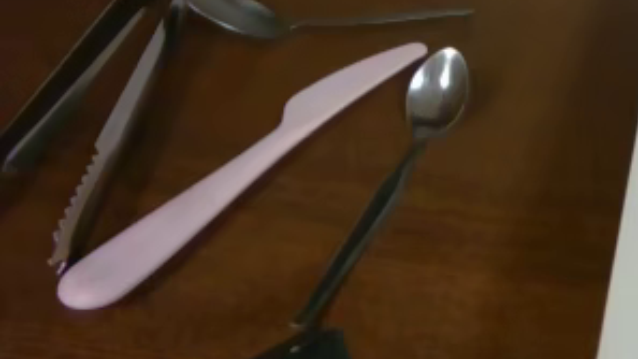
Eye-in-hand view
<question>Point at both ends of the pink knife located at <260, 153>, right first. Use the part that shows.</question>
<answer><411, 31> and <68, 307></answer>
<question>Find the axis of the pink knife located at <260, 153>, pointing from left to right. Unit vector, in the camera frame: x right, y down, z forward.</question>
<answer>x=0.61, y=-0.63, z=0.48</answer>
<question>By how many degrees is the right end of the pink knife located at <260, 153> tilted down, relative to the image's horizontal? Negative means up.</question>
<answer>-39</answer>
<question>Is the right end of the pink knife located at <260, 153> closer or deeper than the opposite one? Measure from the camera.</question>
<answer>Deeper.</answer>
